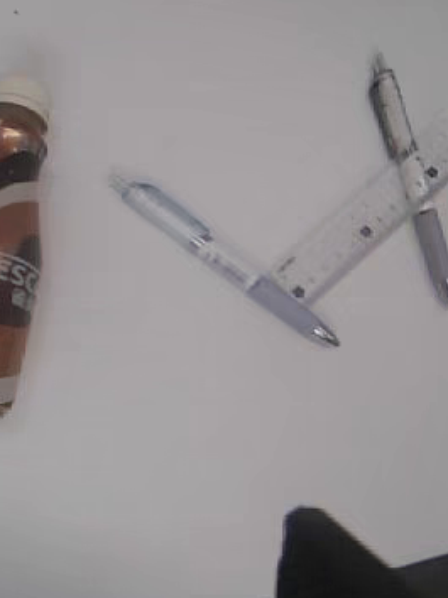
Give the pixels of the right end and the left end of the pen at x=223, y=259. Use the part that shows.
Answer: x=335, y=347 and x=114, y=173
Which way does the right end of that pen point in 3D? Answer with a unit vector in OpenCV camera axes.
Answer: [0.78, 0.62, 0.11]
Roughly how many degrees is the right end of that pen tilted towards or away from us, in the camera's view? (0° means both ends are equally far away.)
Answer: 5° away from us
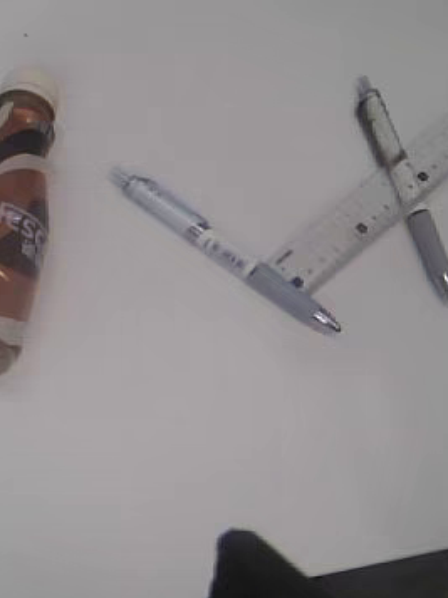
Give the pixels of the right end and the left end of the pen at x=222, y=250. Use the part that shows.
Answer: x=337, y=333 and x=112, y=170
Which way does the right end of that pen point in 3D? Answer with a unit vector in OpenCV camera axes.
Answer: [0.79, 0.61, 0.01]
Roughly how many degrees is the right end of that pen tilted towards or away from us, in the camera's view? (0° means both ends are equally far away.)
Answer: 2° towards us
